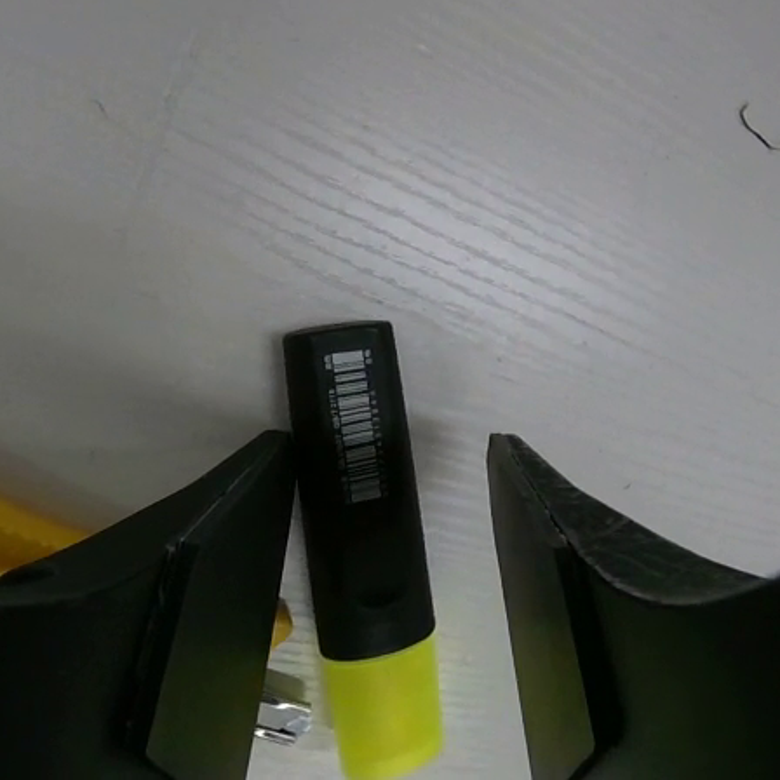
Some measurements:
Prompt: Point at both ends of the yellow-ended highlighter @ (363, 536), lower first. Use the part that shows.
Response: (394, 777) and (336, 325)

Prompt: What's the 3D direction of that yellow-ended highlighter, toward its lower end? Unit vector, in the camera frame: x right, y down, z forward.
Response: [0.11, 0.98, 0.19]

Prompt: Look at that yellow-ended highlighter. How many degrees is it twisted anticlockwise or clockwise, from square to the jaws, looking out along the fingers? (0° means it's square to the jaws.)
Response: 8 deg anticlockwise.

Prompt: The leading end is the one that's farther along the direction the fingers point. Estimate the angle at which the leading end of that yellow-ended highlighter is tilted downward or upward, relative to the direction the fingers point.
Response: 49 deg up.

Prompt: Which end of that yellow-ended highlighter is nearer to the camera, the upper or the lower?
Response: Upper.

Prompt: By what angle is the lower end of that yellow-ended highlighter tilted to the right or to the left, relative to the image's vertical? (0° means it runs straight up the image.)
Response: 7 deg right.

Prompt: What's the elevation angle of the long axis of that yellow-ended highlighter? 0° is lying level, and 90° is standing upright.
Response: 2 deg.

